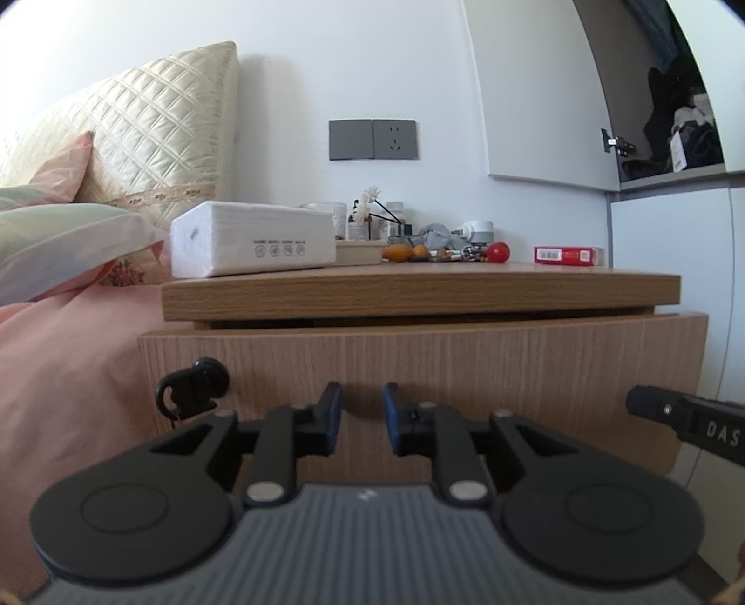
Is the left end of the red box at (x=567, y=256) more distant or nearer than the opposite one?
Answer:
More distant.
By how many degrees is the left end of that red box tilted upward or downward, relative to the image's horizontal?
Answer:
Up by 2°.
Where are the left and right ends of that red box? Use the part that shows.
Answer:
(x=533, y=255) and (x=600, y=257)
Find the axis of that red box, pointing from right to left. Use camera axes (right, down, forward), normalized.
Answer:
[-0.55, -0.10, 0.83]
